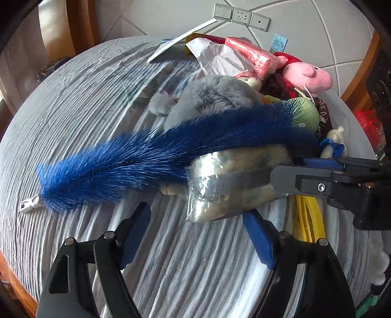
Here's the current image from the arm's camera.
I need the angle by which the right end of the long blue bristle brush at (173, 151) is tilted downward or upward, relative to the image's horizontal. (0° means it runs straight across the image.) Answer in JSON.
{"direction": "up", "degrees": 15}
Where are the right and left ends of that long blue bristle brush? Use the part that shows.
(312, 120) and (39, 194)
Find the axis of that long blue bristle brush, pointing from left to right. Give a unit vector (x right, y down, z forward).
[0.97, -0.25, 0.02]
